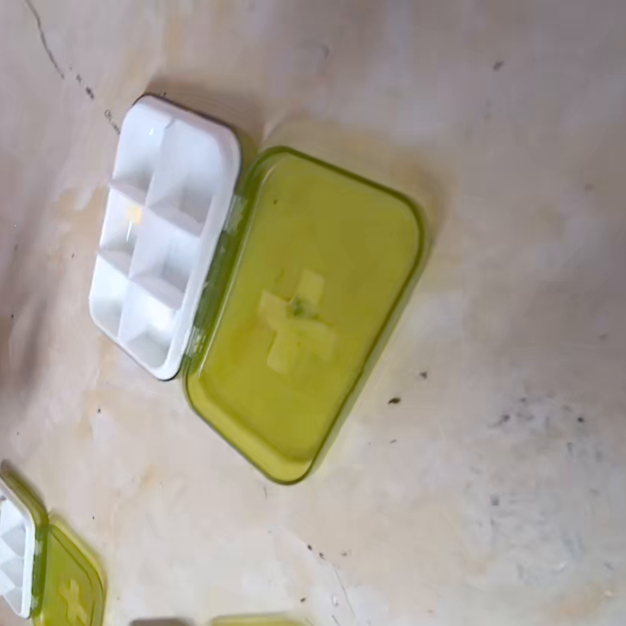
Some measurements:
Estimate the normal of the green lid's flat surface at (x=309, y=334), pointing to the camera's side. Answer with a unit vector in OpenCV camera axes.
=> x=-0.50, y=0.06, z=-0.86
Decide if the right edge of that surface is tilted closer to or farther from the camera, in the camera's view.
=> closer
